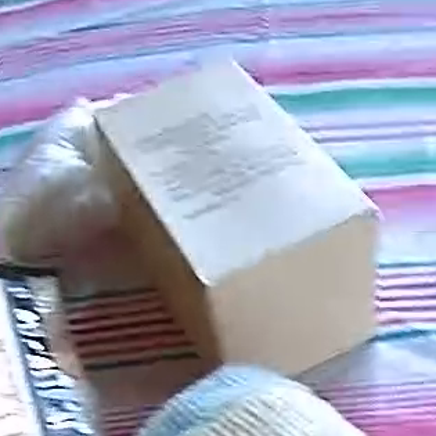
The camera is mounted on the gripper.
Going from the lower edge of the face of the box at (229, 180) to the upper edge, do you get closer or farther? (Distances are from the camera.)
Farther.

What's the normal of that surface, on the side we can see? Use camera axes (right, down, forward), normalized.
[-0.15, -0.73, -0.66]

